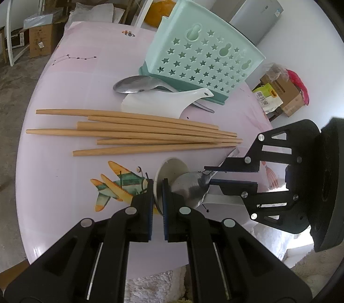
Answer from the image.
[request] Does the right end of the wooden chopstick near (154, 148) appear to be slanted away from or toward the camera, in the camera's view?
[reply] Away from the camera
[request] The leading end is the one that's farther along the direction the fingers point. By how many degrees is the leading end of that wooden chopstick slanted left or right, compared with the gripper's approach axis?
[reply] 65 degrees right
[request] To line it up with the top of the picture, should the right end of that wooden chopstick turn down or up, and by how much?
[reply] Turn it 3 degrees down
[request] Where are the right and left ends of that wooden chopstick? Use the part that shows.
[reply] (236, 144) and (72, 153)
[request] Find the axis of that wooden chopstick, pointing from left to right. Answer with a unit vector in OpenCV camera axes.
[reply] (0.85, -0.06, 0.52)
